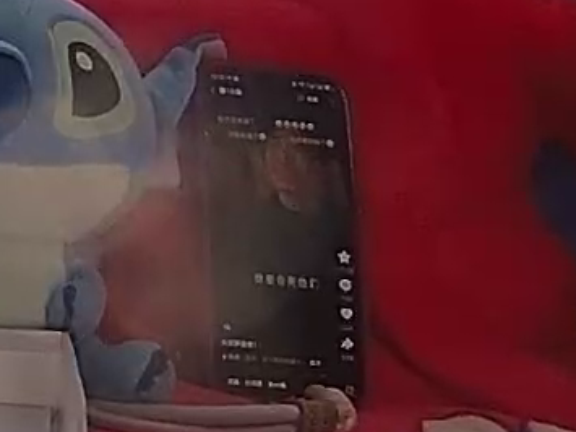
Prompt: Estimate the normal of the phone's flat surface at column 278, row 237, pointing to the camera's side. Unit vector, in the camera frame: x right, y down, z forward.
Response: (0.23, -0.25, -0.94)

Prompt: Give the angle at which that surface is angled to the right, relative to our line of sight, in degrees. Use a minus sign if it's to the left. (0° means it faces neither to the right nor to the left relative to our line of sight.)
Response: 13

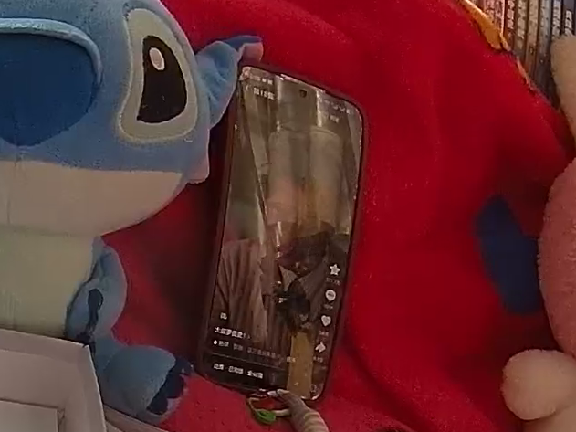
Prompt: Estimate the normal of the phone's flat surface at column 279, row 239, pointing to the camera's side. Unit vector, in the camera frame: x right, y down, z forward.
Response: (0.44, 0.01, -0.90)

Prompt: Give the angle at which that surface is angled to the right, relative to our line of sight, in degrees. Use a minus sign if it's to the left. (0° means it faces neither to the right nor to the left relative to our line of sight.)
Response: 26

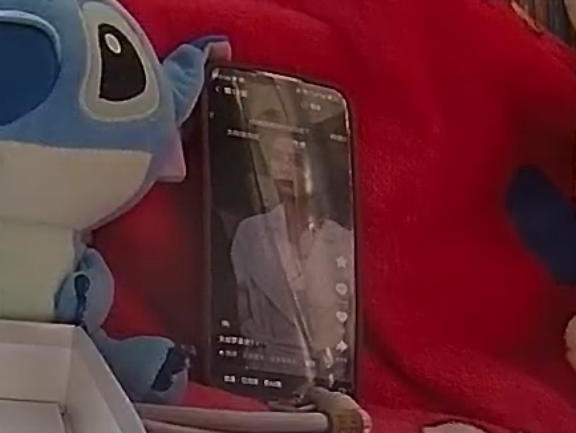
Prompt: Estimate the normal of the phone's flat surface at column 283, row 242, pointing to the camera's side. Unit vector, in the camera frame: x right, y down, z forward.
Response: (0.37, -0.23, -0.90)

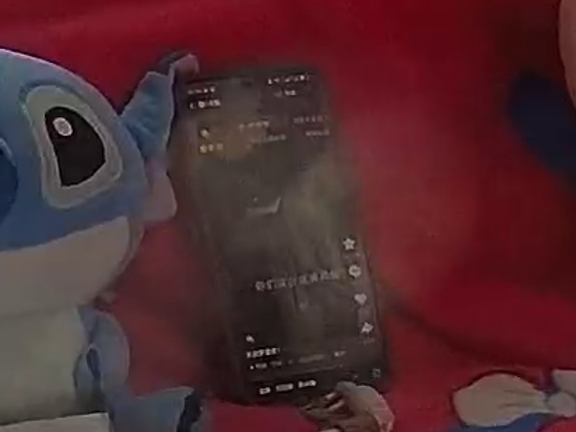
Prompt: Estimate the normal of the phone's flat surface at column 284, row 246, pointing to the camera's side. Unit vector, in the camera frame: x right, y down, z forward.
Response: (0.20, -0.18, -0.96)

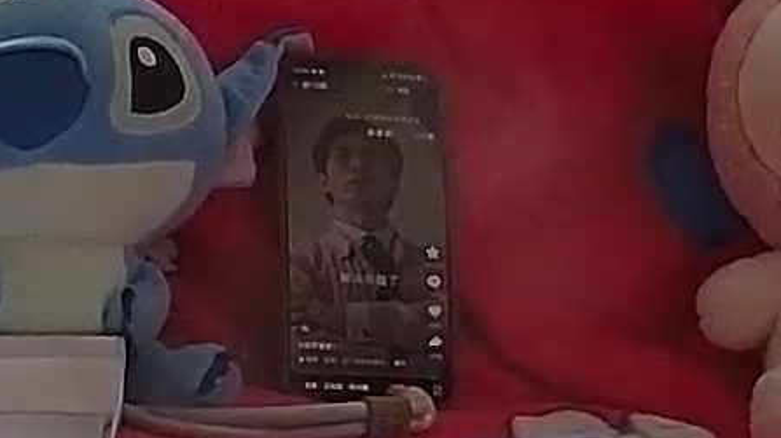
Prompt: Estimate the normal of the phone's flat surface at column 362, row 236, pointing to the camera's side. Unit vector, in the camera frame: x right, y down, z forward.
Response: (0.18, -0.26, -0.95)

